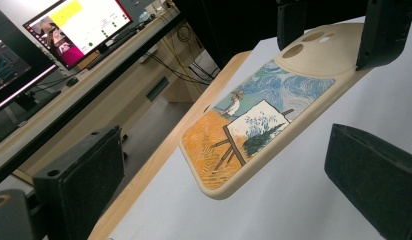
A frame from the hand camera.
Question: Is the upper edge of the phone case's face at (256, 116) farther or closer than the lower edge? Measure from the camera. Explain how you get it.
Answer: Normal (right, down, forward): [-0.55, -0.58, -0.60]
Result: farther

